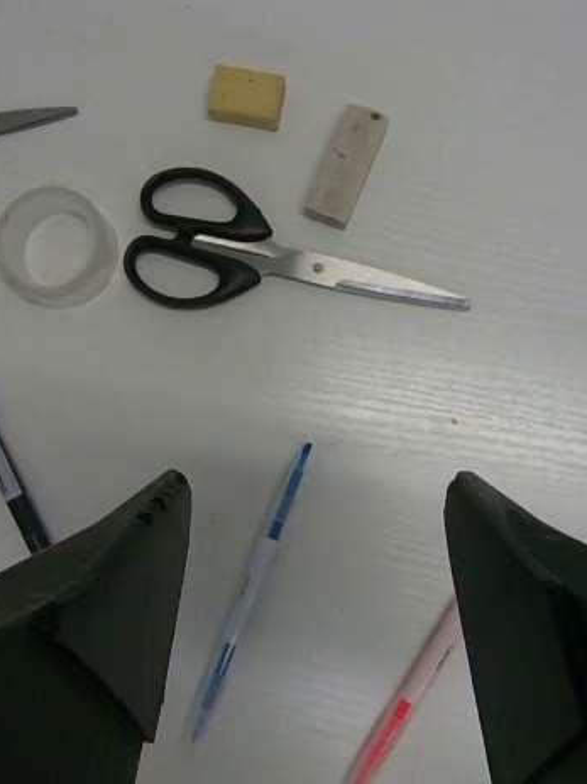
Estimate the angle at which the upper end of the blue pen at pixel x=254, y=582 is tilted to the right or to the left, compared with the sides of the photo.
right by 22°
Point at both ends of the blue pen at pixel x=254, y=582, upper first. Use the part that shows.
x=309, y=442 and x=191, y=740
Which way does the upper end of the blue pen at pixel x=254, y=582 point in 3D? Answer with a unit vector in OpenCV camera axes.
[0.37, -0.93, 0.03]
